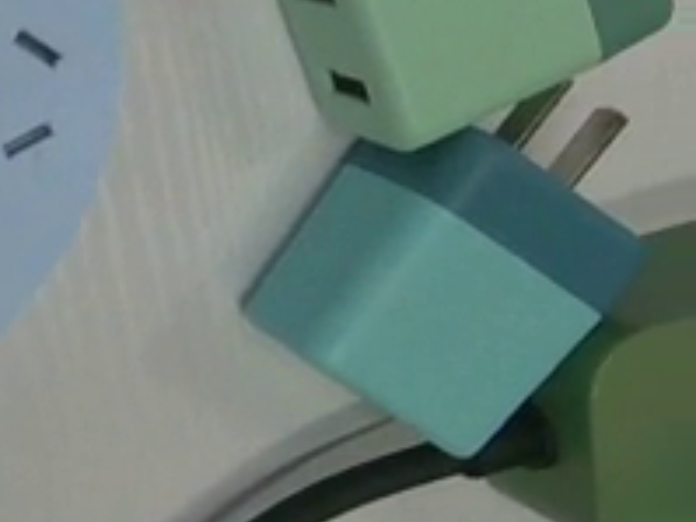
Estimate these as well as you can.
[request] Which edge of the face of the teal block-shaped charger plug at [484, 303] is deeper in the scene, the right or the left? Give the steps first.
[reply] Normal (right, down, forward): x=0.48, y=0.34, z=-0.81
Result: The right edge
